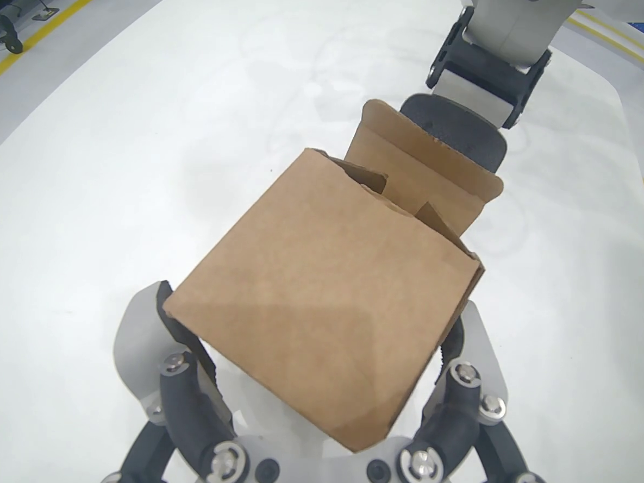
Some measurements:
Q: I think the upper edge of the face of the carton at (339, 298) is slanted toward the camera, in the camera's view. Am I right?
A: No
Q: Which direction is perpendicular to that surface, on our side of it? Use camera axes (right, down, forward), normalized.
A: [0.13, -0.44, -0.89]
